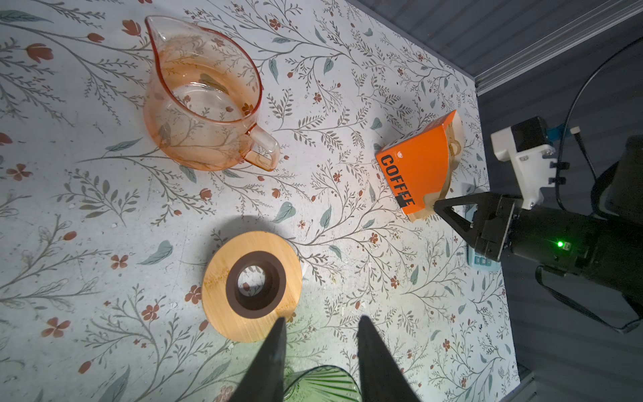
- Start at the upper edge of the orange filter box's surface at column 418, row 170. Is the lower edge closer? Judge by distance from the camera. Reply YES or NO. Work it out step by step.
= Normal (right, down, forward): (-0.65, 0.50, -0.57)
Result: NO
